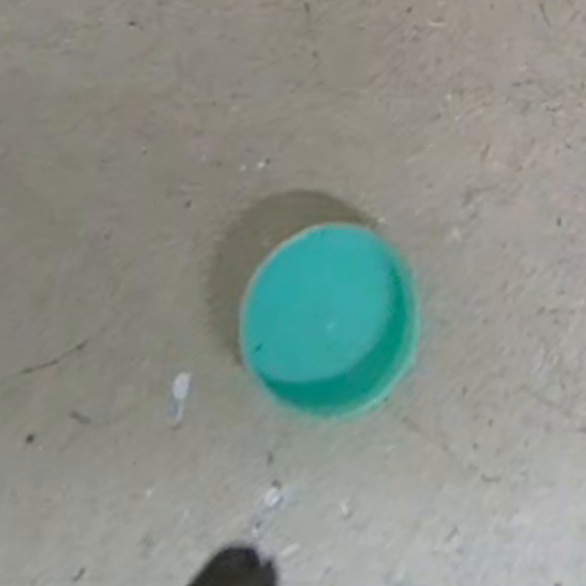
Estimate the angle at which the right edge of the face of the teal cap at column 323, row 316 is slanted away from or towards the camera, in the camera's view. 6° away
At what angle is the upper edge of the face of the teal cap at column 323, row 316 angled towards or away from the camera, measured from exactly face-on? 10° towards
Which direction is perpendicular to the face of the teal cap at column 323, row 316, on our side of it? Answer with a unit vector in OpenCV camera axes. [0.07, 0.16, -0.98]
